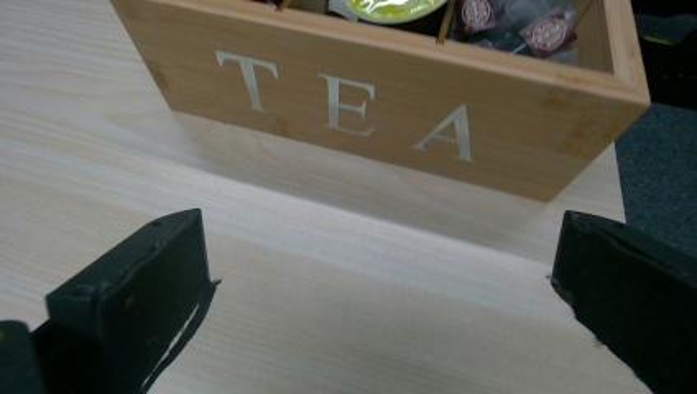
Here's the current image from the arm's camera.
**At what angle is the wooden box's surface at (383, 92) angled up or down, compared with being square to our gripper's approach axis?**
41° down.

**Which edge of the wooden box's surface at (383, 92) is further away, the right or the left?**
The left edge.

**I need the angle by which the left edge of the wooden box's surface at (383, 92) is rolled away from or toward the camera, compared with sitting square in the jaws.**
16° away from the camera.

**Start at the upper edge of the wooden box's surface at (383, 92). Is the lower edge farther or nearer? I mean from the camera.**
Farther.

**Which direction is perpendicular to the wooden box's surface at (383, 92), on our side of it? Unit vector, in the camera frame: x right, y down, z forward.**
[-0.28, 0.82, -0.49]

